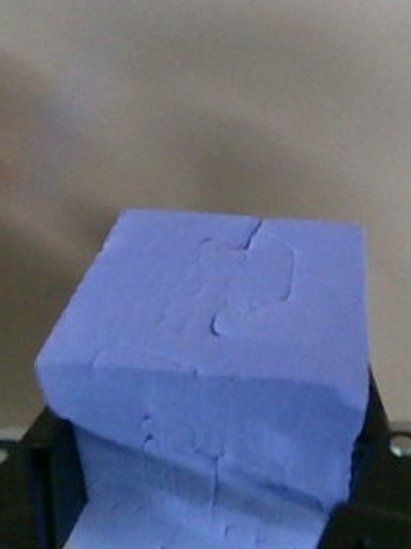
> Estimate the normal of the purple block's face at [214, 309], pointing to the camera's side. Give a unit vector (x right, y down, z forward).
[-0.05, -0.82, -0.57]
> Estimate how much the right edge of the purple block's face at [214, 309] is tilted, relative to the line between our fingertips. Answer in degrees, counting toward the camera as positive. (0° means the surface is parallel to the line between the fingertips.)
0
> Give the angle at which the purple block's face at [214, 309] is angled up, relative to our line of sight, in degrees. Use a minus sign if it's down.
52
